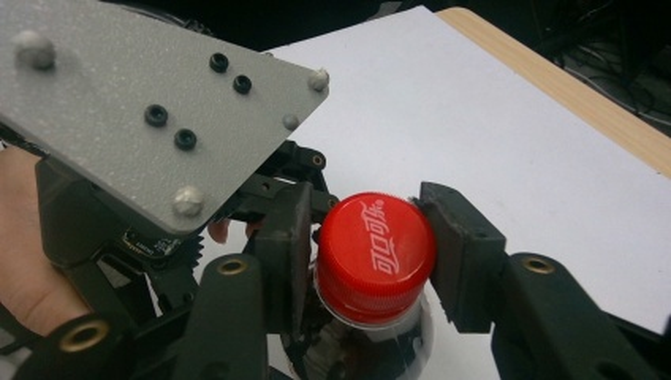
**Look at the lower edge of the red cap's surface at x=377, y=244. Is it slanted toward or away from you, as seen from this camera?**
Toward me.

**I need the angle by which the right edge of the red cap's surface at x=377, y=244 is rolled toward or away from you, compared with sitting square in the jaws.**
Away from me by 6°.

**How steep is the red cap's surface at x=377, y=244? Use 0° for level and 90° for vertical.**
6°.

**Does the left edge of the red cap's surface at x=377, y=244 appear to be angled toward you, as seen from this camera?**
Yes.

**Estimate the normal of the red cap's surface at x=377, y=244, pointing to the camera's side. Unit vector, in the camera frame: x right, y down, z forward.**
(0.11, -0.62, -0.78)

